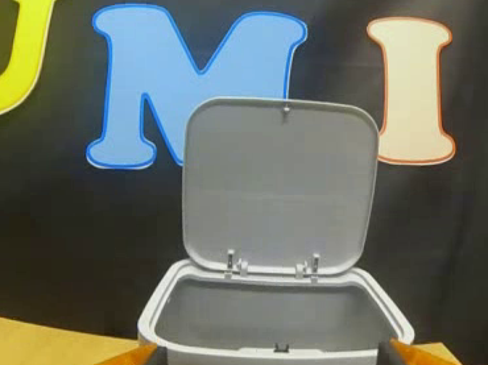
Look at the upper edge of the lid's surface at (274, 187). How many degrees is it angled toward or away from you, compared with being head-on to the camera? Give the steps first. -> Normal (right, down, forward): [0.04, 0.32, -0.95]
Result: toward me by 20°
